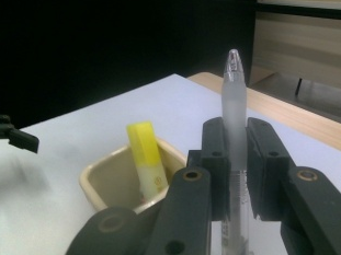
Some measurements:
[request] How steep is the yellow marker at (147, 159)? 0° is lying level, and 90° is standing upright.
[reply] 58°
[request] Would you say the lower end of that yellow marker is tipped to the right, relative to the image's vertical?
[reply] Yes
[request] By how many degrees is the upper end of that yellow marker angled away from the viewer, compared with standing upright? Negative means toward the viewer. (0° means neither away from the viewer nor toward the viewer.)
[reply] 32
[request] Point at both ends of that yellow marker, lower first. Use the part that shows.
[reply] (156, 196) and (138, 123)
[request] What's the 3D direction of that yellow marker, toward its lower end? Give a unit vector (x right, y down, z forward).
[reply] [0.23, 0.97, 0.02]
